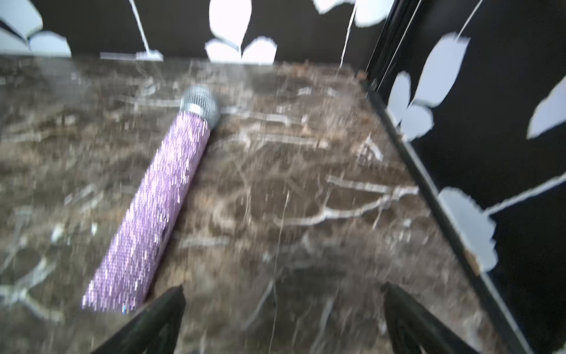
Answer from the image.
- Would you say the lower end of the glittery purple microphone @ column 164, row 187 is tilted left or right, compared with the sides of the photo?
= left
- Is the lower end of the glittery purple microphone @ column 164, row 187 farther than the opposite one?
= no
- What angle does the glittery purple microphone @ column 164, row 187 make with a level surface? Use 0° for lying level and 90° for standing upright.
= 3 deg
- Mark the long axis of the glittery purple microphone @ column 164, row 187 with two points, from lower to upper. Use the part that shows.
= column 107, row 311 and column 210, row 90
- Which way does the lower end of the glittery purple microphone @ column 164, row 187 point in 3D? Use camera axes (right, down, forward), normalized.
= [-0.10, 0.82, -0.57]
